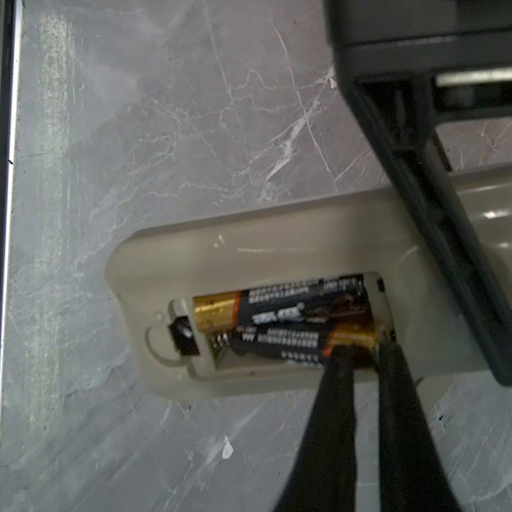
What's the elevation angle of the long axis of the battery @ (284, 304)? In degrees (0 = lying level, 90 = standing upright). 34°.
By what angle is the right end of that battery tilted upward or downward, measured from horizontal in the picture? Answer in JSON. {"direction": "up", "degrees": 7}
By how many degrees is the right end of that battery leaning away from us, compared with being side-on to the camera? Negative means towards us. -23
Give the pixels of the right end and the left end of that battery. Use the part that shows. (368, 294) and (192, 316)
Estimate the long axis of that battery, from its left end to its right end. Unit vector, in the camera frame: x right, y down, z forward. x=0.90, y=-0.09, z=-0.42
